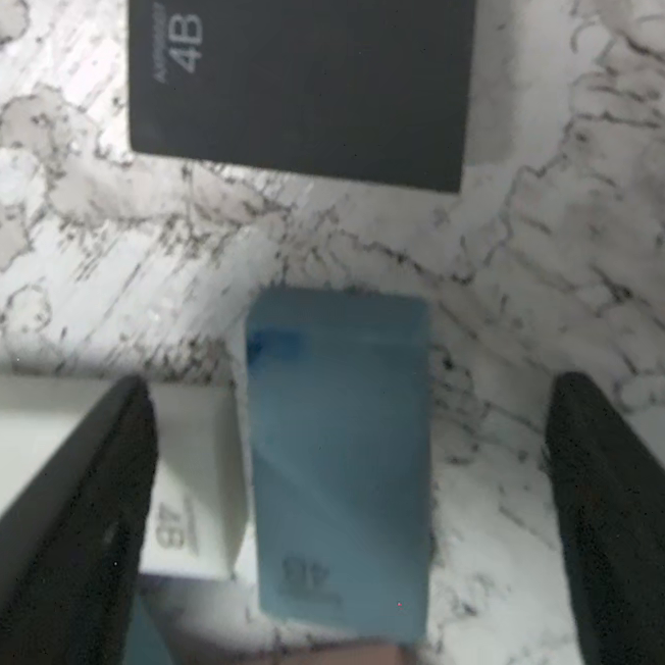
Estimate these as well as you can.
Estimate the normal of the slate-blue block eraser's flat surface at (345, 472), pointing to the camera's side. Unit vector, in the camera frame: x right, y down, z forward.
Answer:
[-0.18, 0.55, -0.81]
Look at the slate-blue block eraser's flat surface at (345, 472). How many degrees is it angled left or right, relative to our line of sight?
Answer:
left by 13°
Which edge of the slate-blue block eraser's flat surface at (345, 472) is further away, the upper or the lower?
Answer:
lower
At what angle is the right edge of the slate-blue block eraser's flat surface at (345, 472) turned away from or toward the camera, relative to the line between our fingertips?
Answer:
toward by 8°
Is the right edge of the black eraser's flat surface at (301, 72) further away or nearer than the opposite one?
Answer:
nearer
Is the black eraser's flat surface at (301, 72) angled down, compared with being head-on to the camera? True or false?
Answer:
true
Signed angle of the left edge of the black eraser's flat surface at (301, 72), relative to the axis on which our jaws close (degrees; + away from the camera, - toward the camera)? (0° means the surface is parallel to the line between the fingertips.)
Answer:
8
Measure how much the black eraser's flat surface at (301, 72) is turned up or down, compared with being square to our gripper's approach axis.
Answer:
up by 14°
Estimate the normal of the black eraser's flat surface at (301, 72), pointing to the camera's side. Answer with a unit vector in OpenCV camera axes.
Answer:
[-0.17, 0.56, -0.81]
